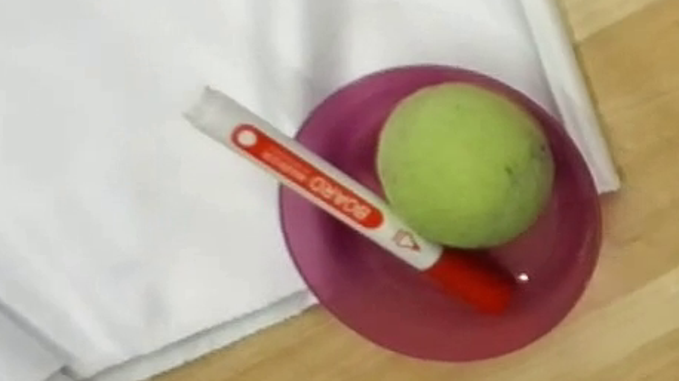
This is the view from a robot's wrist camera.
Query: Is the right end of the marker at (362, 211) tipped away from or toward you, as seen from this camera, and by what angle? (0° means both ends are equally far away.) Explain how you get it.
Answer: Ends: right (506, 307); left (195, 101)
Axis, left to right (right, down, forward): (0.77, 0.55, 0.33)
Result: 21 deg away.
